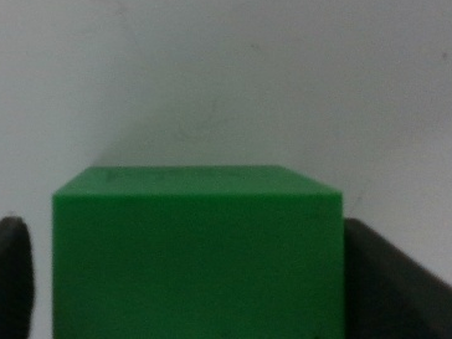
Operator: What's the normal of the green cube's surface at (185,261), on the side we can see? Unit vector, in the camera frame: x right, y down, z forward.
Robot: (0.17, 0.06, -0.98)
